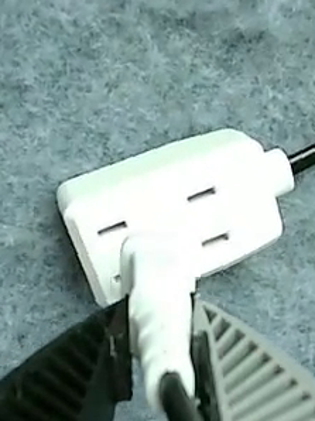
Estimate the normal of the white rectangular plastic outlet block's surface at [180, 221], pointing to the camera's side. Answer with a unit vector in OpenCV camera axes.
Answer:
(0.23, 0.25, -0.94)
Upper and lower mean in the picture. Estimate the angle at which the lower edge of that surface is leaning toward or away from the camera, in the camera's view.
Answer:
away from the camera by 16°
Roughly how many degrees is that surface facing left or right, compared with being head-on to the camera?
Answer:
right by 16°
